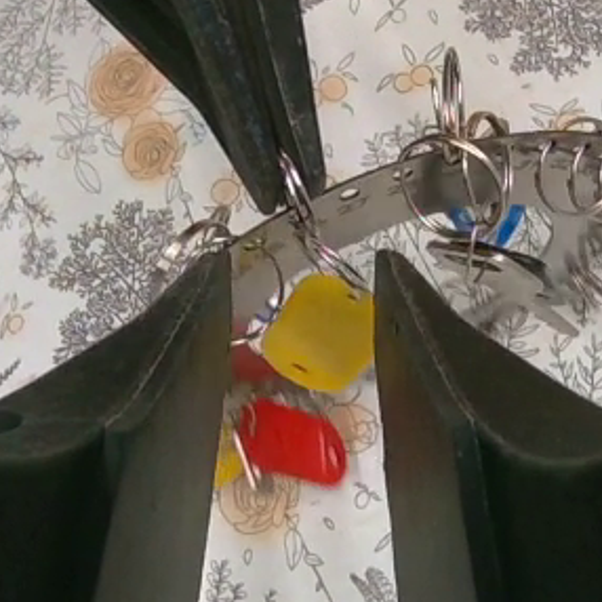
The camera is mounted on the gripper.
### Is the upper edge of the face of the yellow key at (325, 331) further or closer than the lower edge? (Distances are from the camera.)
closer

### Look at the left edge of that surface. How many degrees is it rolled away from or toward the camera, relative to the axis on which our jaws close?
toward by 1 degree

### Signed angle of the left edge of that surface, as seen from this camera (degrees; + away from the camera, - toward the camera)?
-2

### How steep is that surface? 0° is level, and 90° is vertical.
51 degrees

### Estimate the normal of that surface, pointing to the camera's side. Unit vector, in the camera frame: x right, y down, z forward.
[0.00, 0.54, -0.84]

